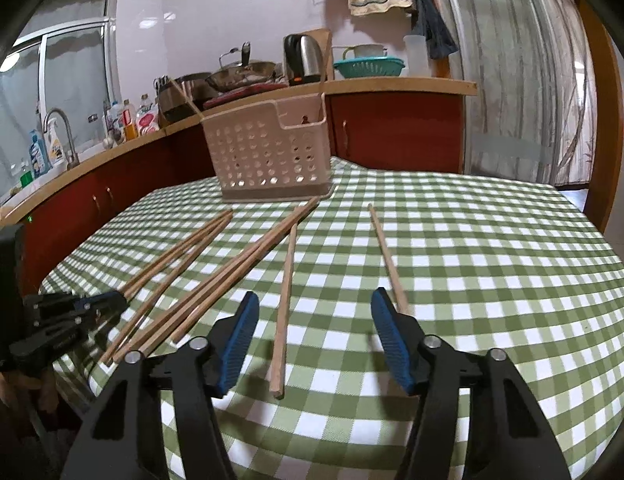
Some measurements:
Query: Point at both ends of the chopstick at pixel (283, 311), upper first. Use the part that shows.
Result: (294, 223) and (275, 398)
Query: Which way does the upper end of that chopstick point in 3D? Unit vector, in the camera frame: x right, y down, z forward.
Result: [-0.01, -0.52, 0.85]
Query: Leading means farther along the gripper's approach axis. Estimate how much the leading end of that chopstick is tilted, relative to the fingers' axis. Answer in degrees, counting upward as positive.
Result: 16
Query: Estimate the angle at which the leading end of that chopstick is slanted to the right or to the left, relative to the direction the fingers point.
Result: Left by 1 degree
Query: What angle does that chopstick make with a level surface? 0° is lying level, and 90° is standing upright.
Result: 1 degree
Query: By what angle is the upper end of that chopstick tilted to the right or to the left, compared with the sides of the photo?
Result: Right by 6 degrees
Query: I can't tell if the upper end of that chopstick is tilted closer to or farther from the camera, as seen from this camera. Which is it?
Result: Farther
